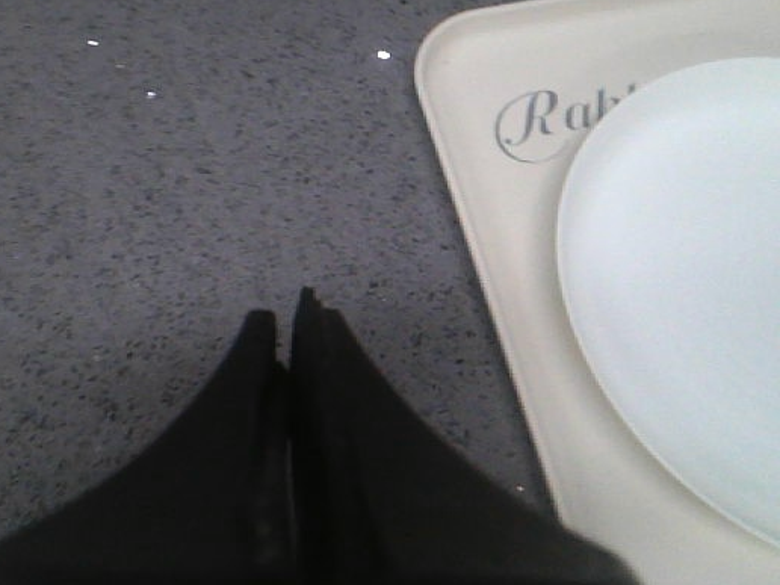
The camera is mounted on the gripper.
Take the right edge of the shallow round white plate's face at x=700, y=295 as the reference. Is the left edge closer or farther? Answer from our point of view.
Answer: Closer
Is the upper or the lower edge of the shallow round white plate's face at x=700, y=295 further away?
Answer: Upper
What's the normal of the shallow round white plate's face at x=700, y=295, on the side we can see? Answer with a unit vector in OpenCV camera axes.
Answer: [0.11, -0.32, -0.94]
